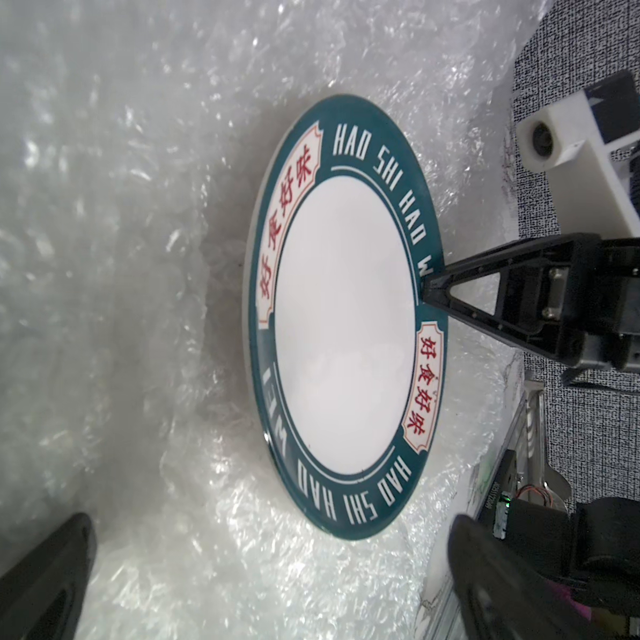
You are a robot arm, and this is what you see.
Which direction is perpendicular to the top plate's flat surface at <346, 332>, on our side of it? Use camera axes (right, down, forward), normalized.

x=0.82, y=0.02, z=-0.57

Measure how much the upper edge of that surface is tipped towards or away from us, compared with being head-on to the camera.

Towards by 5 deg

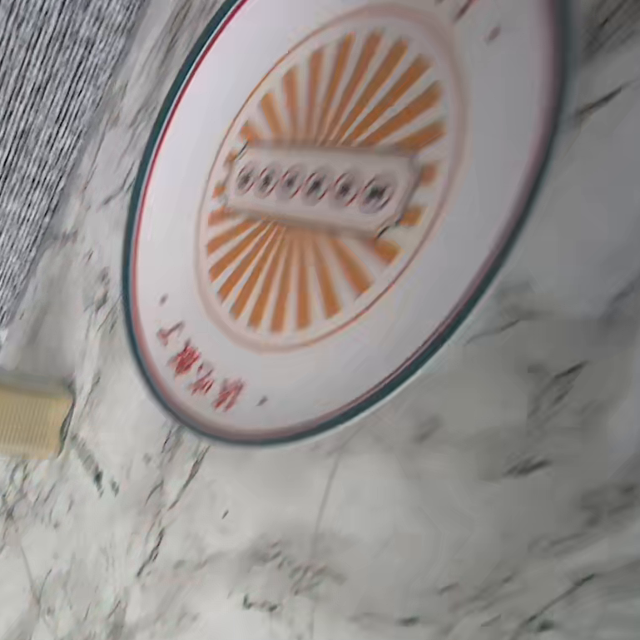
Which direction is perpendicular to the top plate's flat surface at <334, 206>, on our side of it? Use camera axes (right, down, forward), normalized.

x=-0.55, y=-0.23, z=-0.80

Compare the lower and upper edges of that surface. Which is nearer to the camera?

Lower

